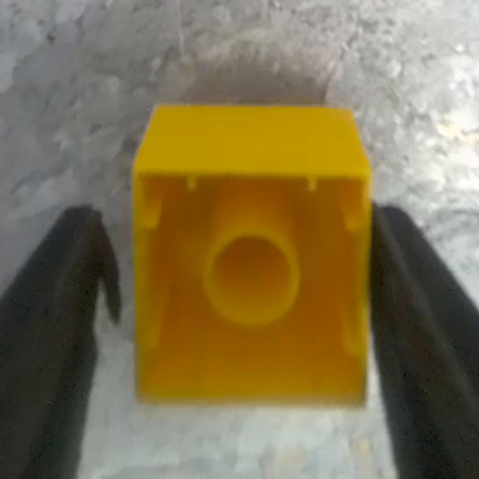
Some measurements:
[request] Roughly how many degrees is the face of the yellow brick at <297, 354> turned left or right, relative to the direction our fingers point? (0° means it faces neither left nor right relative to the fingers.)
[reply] Left by 5 degrees.
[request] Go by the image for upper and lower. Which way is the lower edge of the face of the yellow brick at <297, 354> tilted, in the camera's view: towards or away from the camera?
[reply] Away.
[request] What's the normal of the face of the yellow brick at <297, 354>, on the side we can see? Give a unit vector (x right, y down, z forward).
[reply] [-0.07, 0.42, -0.90]
